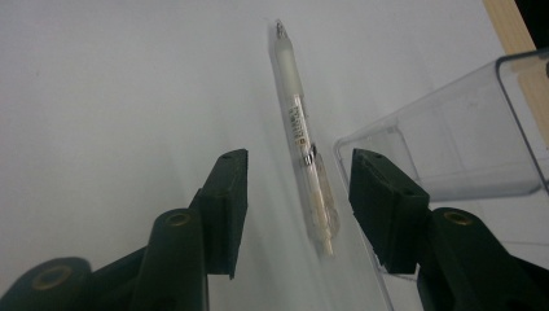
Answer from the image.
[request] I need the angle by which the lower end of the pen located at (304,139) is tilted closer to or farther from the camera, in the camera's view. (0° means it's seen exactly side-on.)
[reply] Closer by 12 deg.
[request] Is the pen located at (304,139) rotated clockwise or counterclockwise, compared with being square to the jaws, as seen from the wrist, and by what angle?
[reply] CCW by 15 deg.
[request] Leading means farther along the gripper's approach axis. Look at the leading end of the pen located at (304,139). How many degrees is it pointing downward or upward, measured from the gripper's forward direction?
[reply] Up by 63 deg.
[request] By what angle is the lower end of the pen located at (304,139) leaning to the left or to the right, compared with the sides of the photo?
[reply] Right by 14 deg.
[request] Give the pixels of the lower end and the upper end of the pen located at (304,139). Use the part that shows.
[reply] (333,254) and (274,21)
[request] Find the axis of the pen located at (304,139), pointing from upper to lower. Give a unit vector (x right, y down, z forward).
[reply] x=0.22, y=0.96, z=-0.15
